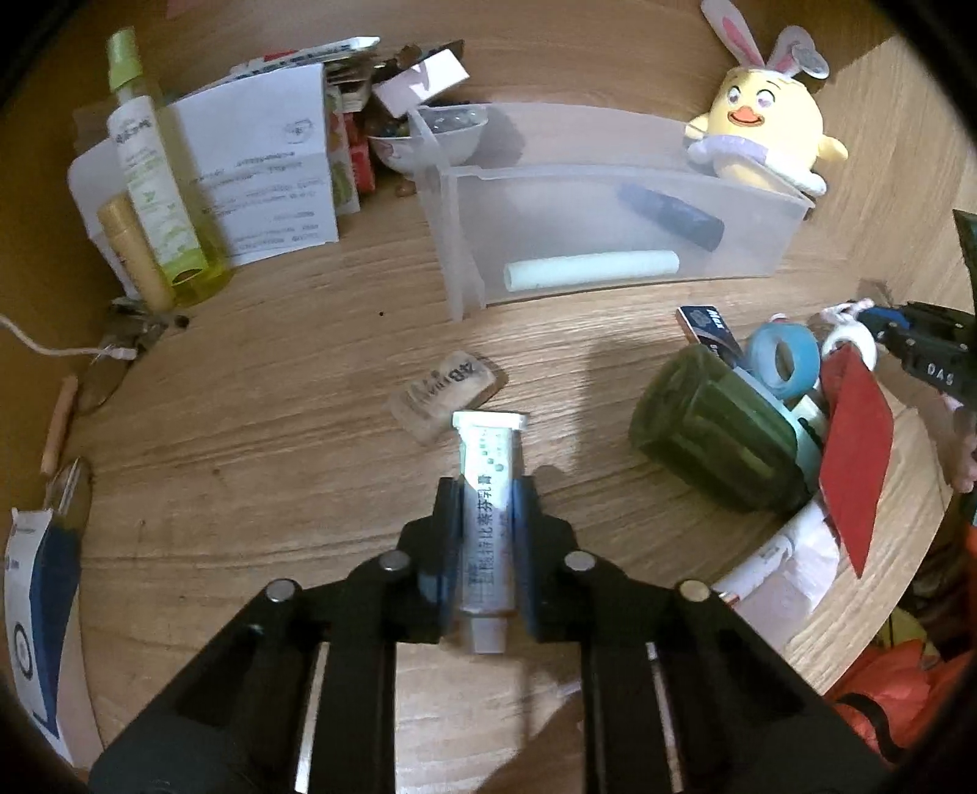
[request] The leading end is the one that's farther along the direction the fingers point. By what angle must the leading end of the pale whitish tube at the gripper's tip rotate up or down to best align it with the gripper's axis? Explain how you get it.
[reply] Ends: upper (488, 411); lower (486, 653)
Axis, lower to upper (right, down, forward): (0.01, -0.83, 0.56)
Fingers: (-0.01, -0.27, 0.96)
Result: Turn it down by 40°
